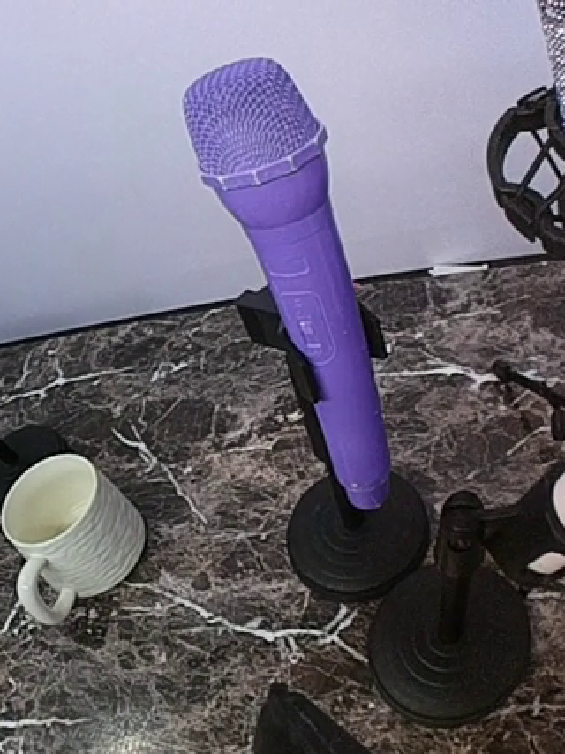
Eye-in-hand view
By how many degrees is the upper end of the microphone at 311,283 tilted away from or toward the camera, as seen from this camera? toward by 41°
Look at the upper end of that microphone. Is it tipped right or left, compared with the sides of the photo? left
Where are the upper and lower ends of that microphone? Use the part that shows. 220,67 and 374,509
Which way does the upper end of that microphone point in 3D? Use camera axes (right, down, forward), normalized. (-0.27, -0.69, -0.67)
